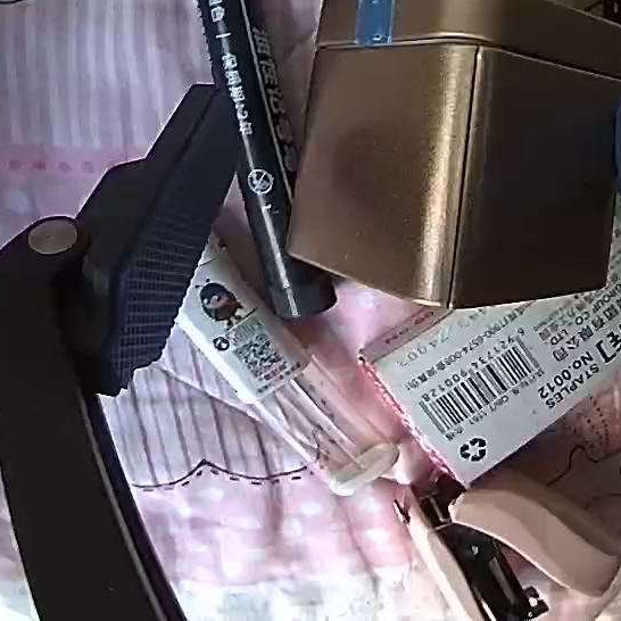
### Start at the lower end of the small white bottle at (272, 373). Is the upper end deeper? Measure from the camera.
No.

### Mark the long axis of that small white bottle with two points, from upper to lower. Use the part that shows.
(178, 257) and (377, 479)

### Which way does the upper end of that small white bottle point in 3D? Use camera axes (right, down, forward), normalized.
[-0.54, -0.72, -0.44]

